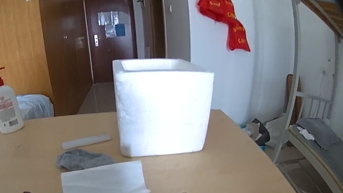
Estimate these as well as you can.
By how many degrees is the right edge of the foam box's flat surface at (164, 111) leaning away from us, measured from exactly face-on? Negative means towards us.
16
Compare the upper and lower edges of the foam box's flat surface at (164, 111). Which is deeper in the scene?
The lower edge.
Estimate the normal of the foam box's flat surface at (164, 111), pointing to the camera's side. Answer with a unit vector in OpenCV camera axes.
[0.29, 0.31, -0.90]
